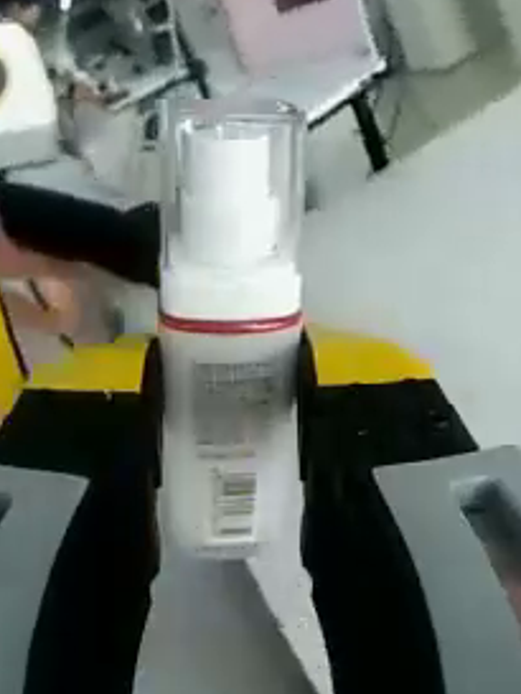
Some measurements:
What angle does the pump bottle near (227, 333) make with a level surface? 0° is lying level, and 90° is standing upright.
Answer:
66°.
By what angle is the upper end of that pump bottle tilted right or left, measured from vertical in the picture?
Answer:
Right by 2°.
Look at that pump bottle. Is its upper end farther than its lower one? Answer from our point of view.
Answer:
No.
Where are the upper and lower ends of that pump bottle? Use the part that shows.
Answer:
(235, 101) and (219, 559)
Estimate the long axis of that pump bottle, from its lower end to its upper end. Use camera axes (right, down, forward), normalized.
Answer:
[0.05, -0.87, -0.49]
